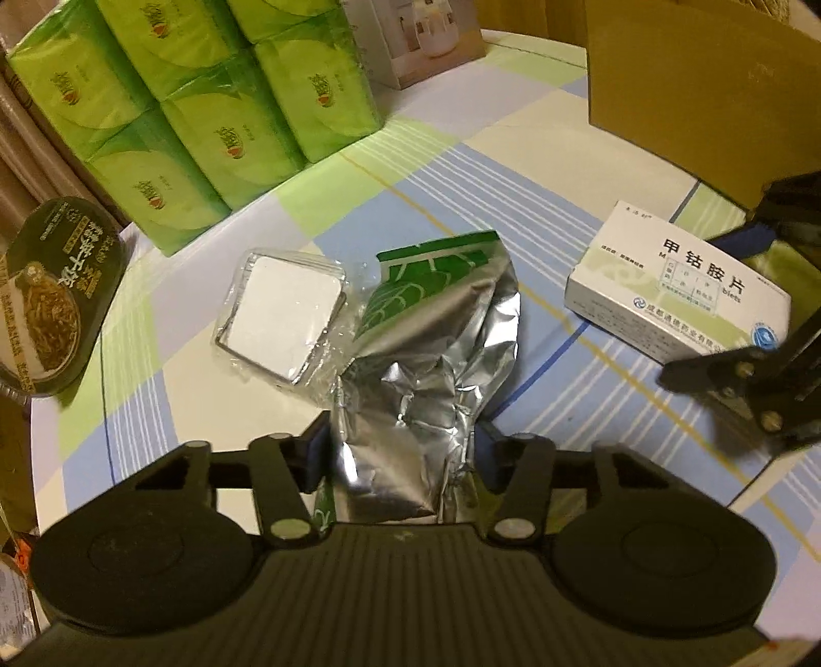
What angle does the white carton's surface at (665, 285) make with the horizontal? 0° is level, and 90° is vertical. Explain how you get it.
Normal (right, down, forward): (-0.23, -0.49, -0.84)
Up: (-0.22, -0.51, -0.83)
Result: 1 degree
